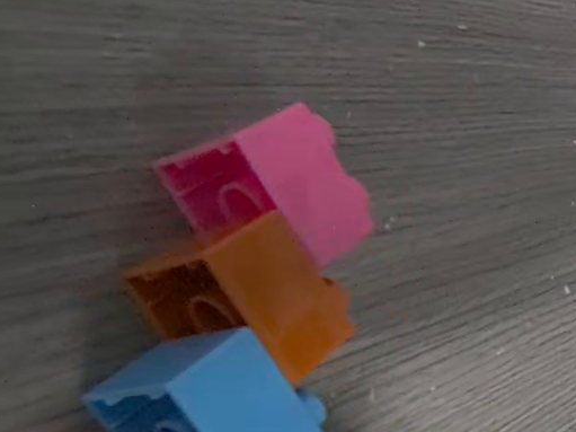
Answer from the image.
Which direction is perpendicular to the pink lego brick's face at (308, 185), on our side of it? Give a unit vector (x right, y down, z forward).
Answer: (0.57, -0.17, -0.81)
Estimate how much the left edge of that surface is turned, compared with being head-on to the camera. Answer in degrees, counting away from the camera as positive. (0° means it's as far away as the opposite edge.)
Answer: -37
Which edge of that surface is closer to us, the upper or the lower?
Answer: lower
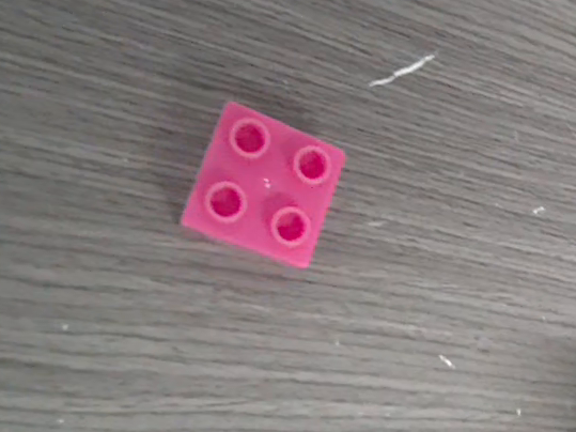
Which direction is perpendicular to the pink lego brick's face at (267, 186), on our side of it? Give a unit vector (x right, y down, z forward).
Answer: (0.20, -0.10, -0.97)
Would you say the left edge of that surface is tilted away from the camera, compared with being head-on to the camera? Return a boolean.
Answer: false
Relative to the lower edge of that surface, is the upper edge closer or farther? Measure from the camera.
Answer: farther
